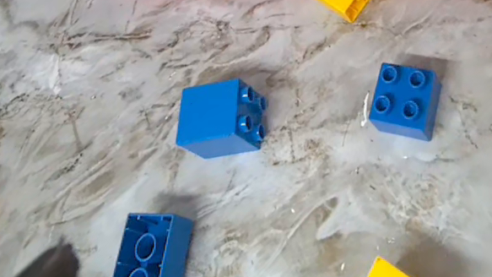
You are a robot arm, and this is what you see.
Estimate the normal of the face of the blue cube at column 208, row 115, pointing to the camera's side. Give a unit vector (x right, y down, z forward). x=-0.49, y=-0.29, z=-0.82
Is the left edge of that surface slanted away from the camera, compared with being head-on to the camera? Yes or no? yes
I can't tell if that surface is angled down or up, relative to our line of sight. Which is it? up
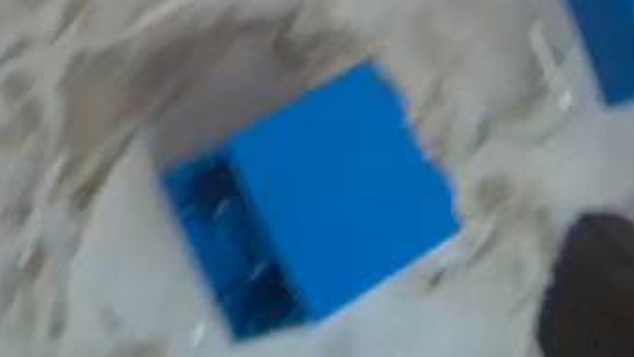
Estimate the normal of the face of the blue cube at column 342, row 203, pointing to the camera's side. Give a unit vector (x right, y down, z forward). x=0.50, y=-0.22, z=-0.84
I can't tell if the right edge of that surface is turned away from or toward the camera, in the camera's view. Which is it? away
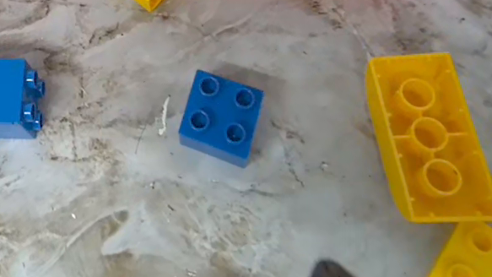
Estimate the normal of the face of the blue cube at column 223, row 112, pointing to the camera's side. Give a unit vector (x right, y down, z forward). x=0.14, y=-0.22, z=-0.97
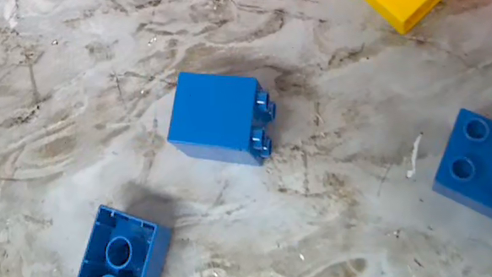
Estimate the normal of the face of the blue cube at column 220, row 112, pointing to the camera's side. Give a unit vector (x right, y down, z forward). x=-0.23, y=-0.24, z=-0.94
